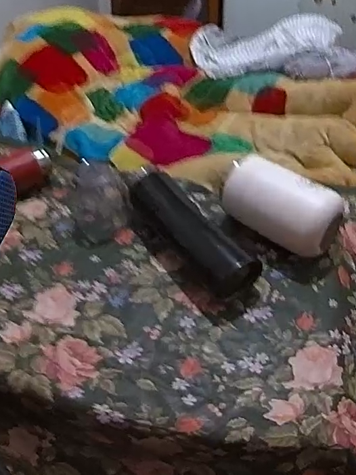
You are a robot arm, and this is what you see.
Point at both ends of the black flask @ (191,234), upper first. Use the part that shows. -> (138,176) and (246,289)
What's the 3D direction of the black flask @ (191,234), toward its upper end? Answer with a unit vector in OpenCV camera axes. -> x=-0.53, y=-0.61, z=0.58
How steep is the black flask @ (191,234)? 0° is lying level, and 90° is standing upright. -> 1 deg
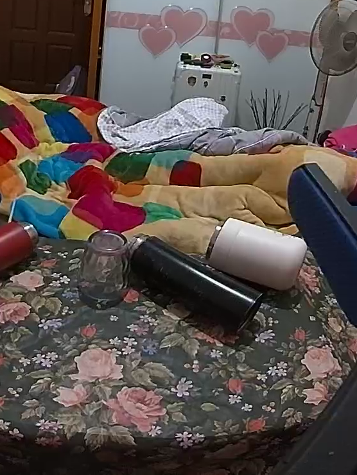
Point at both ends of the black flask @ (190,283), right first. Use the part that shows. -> (254,316) and (127,245)
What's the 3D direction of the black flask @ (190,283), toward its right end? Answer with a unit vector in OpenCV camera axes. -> x=0.79, y=0.44, z=-0.43
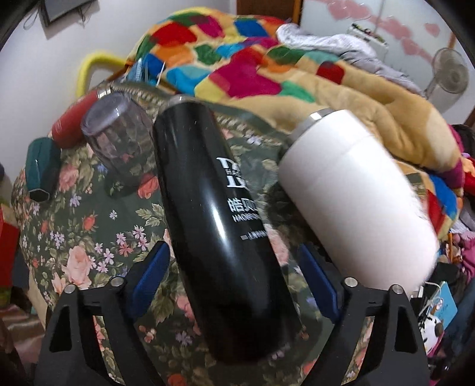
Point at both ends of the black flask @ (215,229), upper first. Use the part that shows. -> (178,95) and (261,359)
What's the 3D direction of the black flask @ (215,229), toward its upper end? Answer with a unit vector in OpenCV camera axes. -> x=-0.32, y=-0.88, z=0.36
